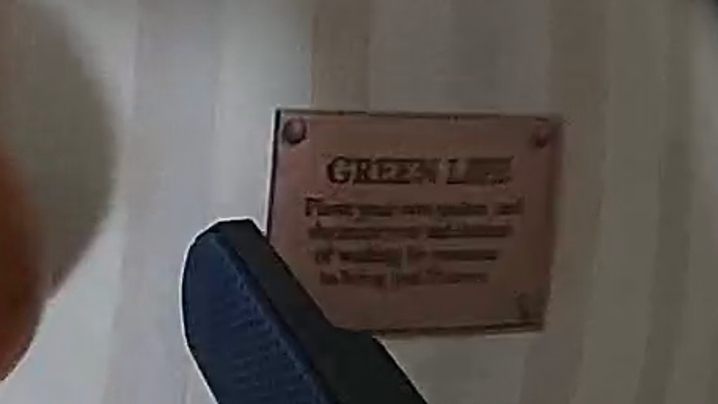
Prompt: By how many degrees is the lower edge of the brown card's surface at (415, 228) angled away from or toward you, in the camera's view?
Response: Away from me by 6°.

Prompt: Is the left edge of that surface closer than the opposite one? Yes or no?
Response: Yes.

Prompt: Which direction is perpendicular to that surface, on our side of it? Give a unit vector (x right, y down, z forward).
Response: x=0.36, y=0.06, z=-0.93

